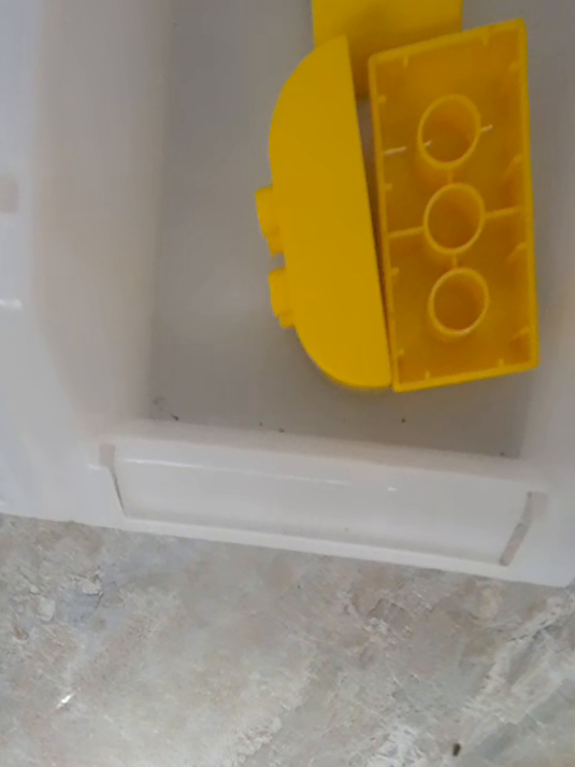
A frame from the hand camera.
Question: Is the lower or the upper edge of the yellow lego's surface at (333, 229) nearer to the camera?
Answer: The lower edge.

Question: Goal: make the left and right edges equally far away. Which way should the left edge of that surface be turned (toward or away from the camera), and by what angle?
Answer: Turn it toward the camera by 4 degrees.

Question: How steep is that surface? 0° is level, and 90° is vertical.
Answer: 0 degrees.

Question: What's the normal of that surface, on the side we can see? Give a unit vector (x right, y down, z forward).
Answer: (-0.13, -0.09, -0.99)

